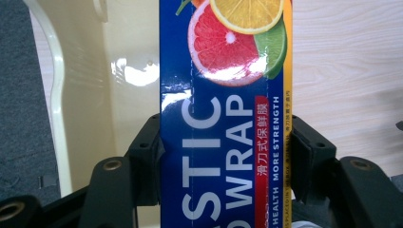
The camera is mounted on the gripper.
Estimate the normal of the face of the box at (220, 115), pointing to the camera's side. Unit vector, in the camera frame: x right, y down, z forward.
x=0.03, y=0.01, z=-1.00
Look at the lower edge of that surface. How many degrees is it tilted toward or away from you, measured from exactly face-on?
Away from me by 1 deg.
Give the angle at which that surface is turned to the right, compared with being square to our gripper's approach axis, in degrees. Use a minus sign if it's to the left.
2
